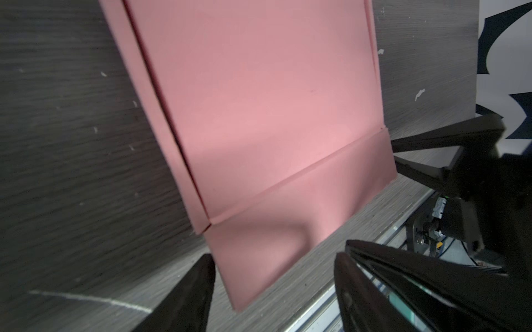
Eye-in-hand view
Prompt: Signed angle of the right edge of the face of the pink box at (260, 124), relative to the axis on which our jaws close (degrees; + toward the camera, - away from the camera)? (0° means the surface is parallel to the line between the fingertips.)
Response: -30

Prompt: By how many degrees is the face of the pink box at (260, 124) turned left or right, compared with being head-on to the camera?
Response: Right by 27 deg.

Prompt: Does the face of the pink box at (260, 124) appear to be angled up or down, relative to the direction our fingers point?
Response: Up.

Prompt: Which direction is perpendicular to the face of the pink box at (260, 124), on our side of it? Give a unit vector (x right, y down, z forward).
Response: [0.47, 0.04, -0.88]

